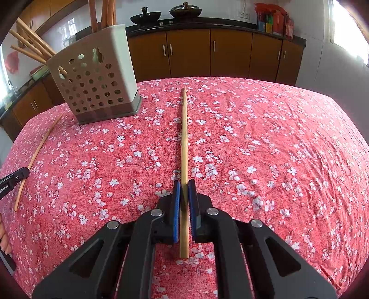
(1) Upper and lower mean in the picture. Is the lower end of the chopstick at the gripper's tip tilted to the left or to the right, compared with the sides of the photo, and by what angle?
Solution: 0 degrees.
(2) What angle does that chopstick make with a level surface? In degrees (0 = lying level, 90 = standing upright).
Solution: 0 degrees.
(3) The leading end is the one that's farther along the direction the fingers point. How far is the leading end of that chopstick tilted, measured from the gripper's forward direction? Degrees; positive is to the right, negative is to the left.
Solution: 0
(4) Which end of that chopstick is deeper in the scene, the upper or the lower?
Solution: Upper.
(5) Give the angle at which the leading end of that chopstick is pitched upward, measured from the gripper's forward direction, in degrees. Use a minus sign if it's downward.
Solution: 36
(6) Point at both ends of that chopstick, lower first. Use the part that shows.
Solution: x=184, y=258 and x=184, y=86
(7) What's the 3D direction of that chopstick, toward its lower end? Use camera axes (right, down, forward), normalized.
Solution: [0.00, 0.77, -0.64]
